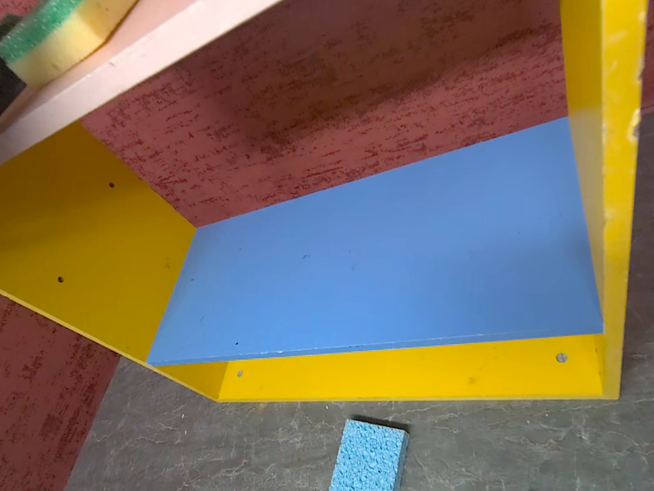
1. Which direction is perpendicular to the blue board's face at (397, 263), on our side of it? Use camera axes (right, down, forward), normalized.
x=-0.50, y=-0.57, z=-0.65
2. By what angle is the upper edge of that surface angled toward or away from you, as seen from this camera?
36° away
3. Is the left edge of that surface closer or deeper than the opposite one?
deeper
